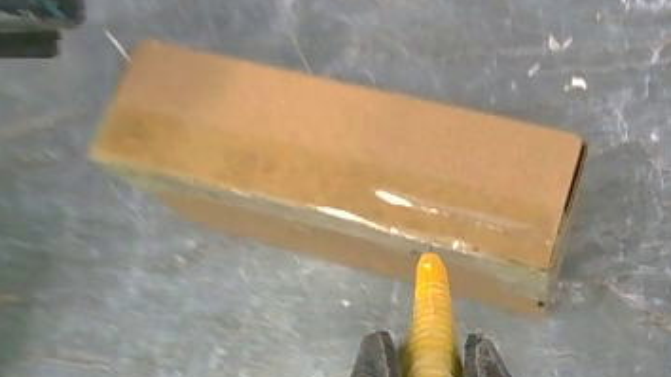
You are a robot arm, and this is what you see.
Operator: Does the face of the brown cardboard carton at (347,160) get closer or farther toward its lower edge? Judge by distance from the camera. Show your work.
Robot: Normal (right, down, forward): (-0.25, -0.34, -0.91)
Result: Closer
